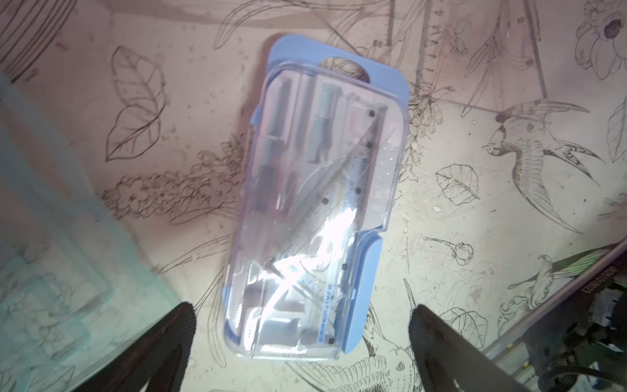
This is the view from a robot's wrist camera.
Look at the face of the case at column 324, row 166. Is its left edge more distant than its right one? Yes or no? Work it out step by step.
Normal (right, down, forward): [0.15, 0.16, -0.97]
Result: No
